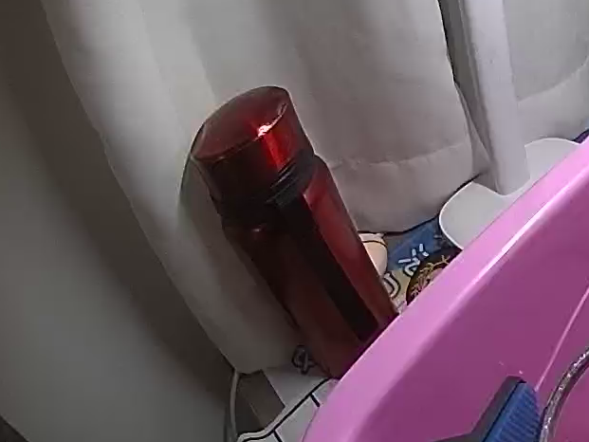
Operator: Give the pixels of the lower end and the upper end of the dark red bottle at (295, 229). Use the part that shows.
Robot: (368, 355) and (235, 97)
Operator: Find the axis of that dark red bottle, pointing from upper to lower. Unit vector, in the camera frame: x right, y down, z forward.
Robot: (0.44, 0.78, 0.45)
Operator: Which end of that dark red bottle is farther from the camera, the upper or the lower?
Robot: Lower.
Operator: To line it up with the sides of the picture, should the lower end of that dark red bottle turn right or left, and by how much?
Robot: Turn it left by 27°.
